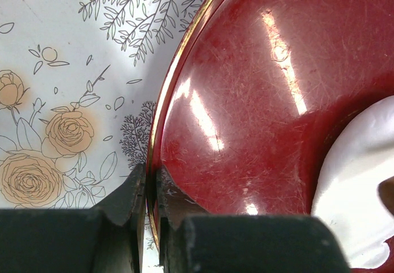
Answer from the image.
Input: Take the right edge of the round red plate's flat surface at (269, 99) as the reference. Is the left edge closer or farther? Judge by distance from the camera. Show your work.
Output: Normal (right, down, forward): [0.27, 0.31, -0.91]
Result: Closer.
